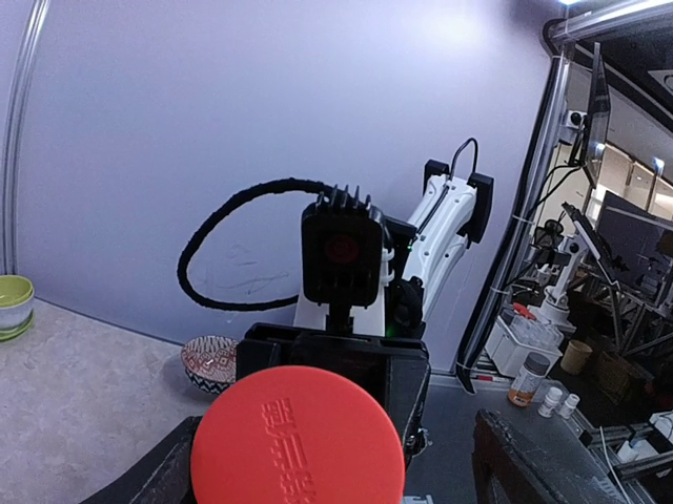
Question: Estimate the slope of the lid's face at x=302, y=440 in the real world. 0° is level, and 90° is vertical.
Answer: 46 degrees

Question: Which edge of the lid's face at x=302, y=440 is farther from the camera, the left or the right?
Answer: the left edge

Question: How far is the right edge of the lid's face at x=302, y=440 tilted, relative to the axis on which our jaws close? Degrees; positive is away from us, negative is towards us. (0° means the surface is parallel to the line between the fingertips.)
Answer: -3

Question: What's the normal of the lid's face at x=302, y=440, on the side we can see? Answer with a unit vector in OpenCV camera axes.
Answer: x=-0.08, y=-0.53, z=-0.84

